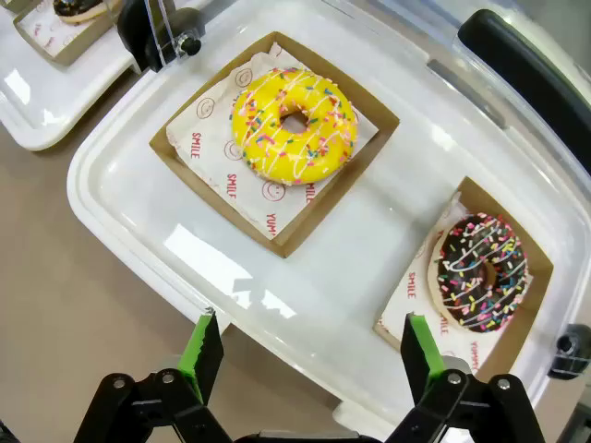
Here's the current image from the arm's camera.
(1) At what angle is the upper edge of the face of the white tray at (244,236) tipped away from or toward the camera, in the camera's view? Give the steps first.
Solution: Normal (right, down, forward): (0.13, -0.17, -0.98)
Result: away by 7 degrees
